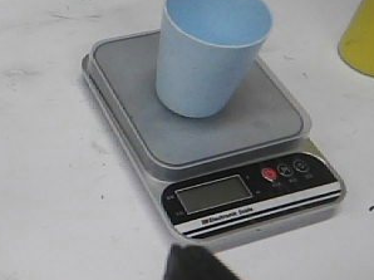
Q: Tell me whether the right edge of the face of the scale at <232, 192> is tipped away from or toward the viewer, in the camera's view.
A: Away.
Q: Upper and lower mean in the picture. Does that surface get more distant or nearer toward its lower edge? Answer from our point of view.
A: Nearer.
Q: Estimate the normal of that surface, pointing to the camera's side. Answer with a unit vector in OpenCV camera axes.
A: x=0.29, y=-0.57, z=-0.77
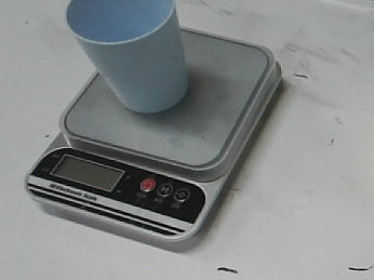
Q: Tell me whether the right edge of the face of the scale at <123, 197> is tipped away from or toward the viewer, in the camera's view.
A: Toward.
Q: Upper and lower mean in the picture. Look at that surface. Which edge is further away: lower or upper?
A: Upper.
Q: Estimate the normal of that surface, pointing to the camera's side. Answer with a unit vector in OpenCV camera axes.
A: x=-0.26, y=-0.55, z=-0.79
